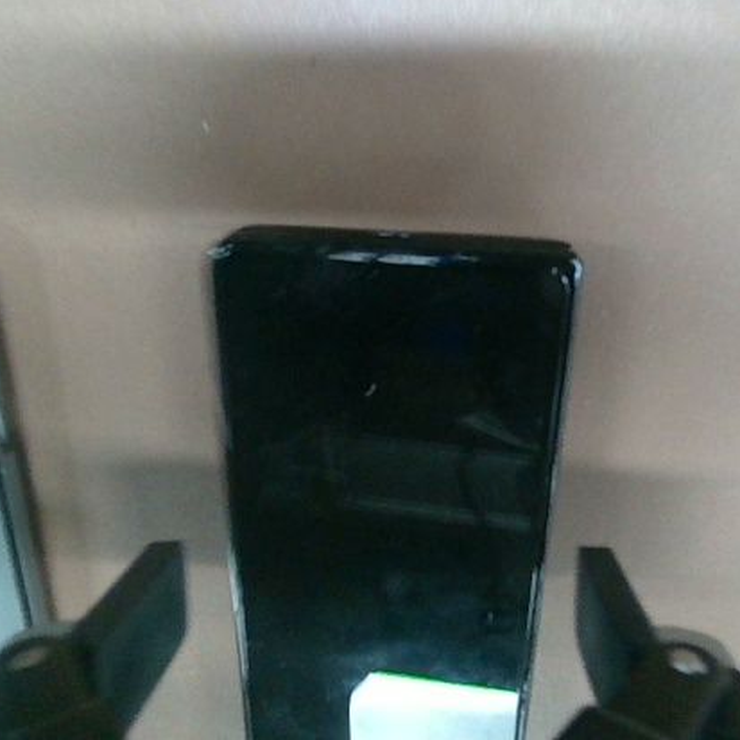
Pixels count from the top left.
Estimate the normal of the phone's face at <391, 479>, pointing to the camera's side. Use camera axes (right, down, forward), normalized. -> [-0.14, 0.43, -0.89]
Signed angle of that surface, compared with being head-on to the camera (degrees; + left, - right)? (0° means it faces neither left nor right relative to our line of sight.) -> 7
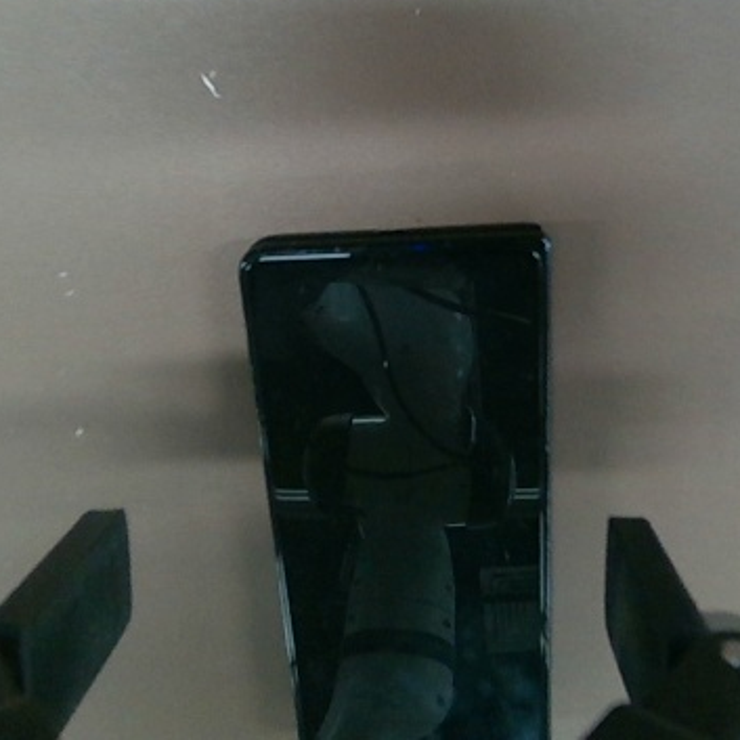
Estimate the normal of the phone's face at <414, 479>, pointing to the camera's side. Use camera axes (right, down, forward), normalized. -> [-0.06, 0.41, -0.91]
